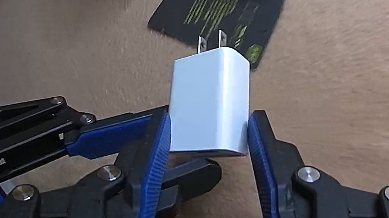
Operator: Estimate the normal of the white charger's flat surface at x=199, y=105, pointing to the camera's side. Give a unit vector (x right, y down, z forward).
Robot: x=-0.57, y=-0.26, z=-0.78
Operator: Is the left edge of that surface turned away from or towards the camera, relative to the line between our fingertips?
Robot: Away
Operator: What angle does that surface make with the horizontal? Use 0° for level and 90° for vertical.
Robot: 10°
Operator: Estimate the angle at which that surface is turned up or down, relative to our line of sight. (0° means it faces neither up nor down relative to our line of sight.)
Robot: Up by 19°
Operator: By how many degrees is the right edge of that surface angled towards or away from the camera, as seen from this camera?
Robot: Towards by 35°
